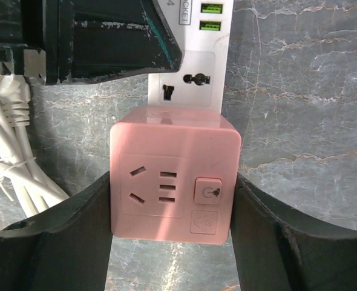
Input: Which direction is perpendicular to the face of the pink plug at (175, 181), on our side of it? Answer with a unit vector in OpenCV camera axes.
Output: (-0.01, 0.22, -0.97)
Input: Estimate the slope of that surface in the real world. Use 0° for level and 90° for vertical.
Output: 6°
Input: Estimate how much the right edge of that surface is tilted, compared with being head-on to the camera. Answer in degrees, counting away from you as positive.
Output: -1
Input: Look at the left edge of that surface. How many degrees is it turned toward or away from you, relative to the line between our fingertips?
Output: 1° away from me
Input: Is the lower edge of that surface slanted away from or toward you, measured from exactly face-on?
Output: away from me
